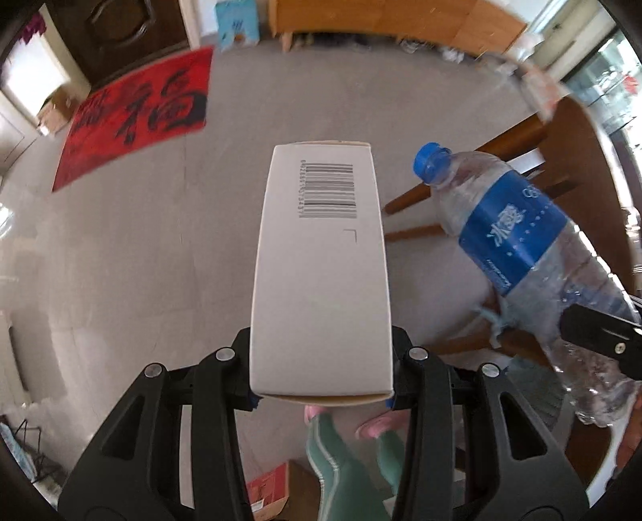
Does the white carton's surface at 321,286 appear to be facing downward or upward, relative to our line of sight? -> upward
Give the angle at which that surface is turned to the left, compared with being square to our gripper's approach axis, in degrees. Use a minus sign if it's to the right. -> 2
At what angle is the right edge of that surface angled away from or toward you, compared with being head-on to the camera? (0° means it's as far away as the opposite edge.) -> 1° toward me
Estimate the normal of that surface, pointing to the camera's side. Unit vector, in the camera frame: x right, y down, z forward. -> (-0.01, -0.36, -0.93)
